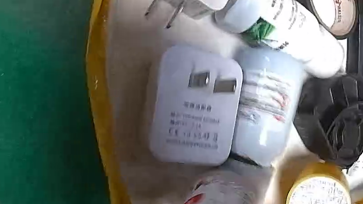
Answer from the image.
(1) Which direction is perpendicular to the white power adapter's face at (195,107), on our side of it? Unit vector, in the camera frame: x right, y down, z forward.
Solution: (0.35, 0.01, -0.94)
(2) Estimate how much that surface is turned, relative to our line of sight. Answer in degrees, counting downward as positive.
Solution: 2
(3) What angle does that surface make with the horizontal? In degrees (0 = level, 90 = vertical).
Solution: 1°.
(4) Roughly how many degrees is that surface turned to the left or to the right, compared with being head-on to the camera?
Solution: 23° to the right.
